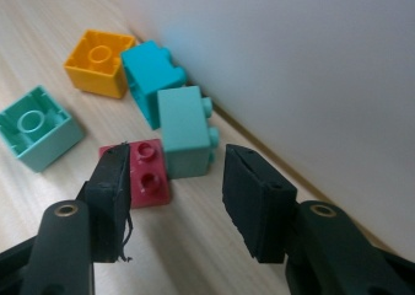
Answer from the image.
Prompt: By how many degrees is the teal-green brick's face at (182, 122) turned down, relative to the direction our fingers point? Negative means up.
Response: -41

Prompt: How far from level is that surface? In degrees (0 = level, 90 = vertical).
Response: 5°

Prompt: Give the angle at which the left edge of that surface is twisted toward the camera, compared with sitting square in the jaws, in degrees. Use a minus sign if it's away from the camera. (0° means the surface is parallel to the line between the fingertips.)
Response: -6

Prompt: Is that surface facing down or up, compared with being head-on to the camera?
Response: up

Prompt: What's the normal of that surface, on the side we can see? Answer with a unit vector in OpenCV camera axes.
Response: x=0.08, y=-0.39, z=-0.92

